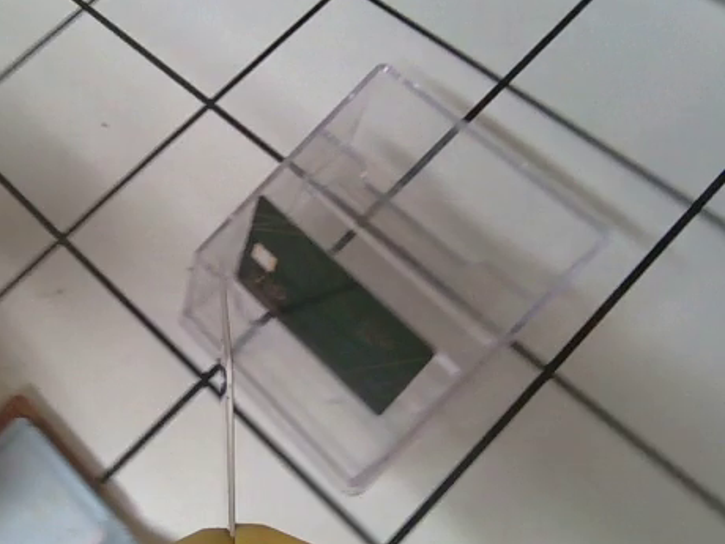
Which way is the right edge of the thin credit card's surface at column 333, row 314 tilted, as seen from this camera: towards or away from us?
Towards us.
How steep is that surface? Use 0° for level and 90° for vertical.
68°.
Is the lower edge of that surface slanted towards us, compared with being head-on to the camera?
Nope.
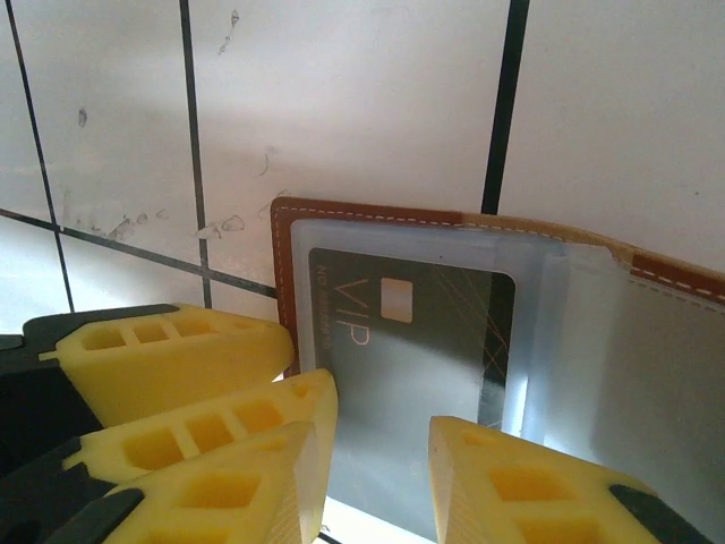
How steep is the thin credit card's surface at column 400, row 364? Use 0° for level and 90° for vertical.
1°.
